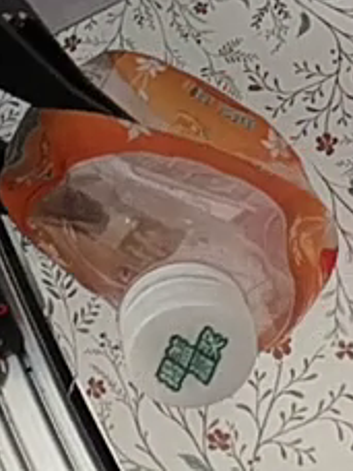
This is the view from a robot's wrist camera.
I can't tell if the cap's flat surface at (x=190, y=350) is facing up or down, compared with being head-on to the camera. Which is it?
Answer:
down
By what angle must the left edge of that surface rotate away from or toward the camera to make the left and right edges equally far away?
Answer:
turn it 4 degrees away from the camera
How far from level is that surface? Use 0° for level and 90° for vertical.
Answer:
42 degrees
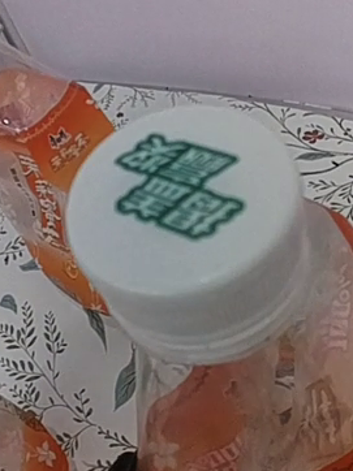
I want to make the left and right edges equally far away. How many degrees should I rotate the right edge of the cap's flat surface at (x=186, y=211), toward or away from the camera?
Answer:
turn it 15 degrees away from the camera
